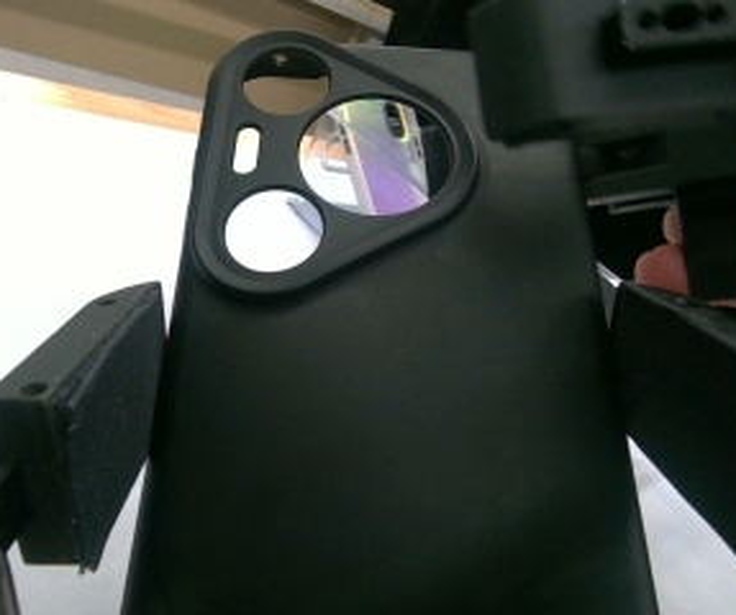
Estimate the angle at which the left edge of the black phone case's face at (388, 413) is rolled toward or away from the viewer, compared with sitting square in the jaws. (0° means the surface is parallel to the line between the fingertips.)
0°
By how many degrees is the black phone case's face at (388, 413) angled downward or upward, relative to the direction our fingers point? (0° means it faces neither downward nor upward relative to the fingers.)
Up by 38°
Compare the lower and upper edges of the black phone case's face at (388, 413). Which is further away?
Upper
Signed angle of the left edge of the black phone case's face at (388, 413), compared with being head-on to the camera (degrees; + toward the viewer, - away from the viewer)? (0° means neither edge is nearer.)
6
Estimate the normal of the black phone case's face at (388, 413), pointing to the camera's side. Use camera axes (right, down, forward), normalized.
[0.06, -0.35, -0.94]
